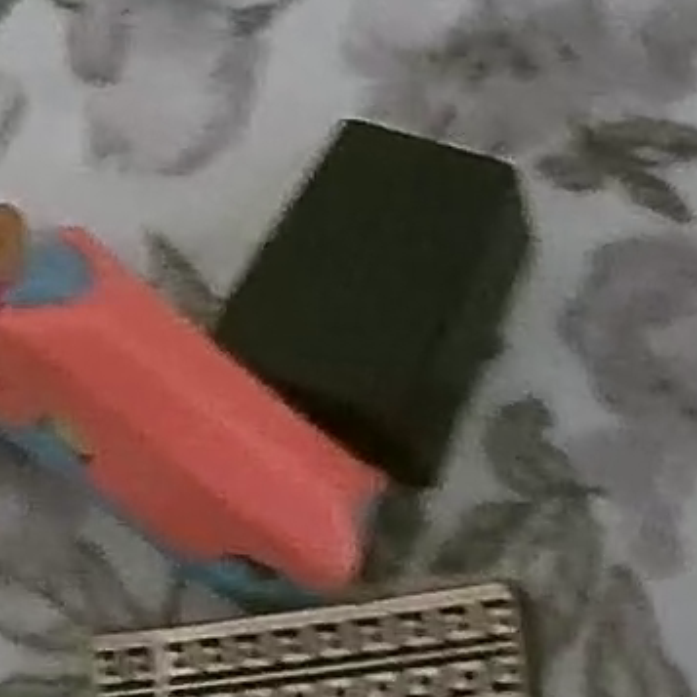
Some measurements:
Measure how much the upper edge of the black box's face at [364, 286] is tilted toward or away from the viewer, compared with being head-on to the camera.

33 deg away

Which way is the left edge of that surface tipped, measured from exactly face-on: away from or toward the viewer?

away

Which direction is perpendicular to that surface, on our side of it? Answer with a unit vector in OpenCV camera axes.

[-0.25, -0.49, -0.83]

